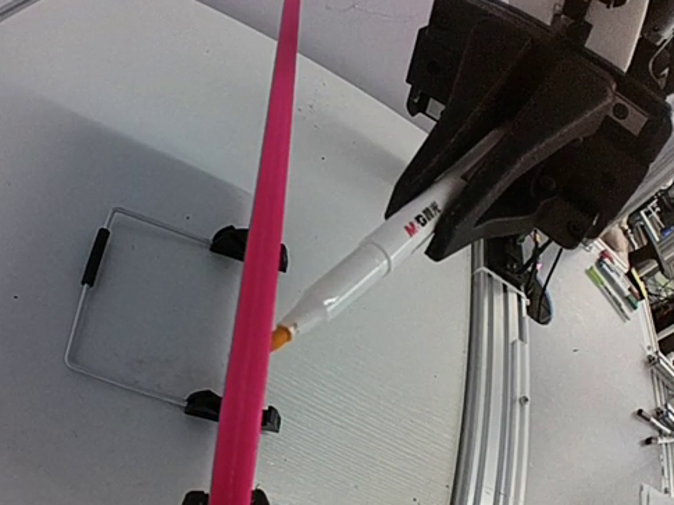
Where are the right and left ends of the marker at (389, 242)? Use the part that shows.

(502, 131) and (272, 348)

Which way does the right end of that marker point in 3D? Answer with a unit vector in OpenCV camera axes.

[0.63, -0.53, 0.57]

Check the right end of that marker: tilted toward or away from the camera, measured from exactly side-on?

away

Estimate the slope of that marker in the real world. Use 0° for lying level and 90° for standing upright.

12°

